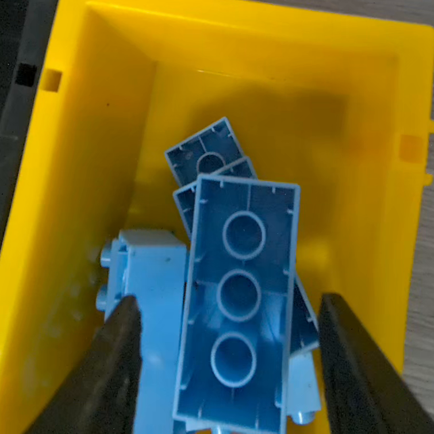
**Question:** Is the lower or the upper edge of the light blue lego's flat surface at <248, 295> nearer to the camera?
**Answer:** Upper.

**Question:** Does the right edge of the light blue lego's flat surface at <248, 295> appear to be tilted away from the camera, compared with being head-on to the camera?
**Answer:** No.

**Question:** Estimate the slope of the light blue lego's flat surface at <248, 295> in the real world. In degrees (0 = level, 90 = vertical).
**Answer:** 5 deg.

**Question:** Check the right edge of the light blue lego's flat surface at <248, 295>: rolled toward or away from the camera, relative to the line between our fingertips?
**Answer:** Toward.

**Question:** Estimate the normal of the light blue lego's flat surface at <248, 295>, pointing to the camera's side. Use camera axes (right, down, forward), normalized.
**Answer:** [-0.25, 0.10, -0.96]

